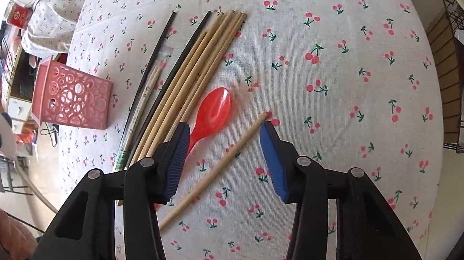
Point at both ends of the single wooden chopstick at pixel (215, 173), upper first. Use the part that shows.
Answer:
(268, 110) and (158, 229)
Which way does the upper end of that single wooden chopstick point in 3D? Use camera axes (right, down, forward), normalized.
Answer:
x=0.61, y=-0.77, z=-0.19
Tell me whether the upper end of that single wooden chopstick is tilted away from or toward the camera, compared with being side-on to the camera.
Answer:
toward the camera
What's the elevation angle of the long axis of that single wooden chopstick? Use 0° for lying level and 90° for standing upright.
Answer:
1°
